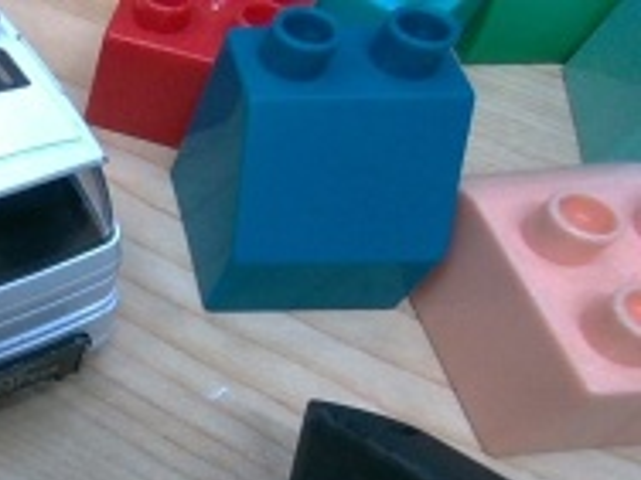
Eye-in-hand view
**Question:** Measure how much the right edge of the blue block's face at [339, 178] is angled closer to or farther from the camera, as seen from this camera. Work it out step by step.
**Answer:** Normal (right, down, forward): [0.45, 0.11, -0.89]
Result: 28° farther

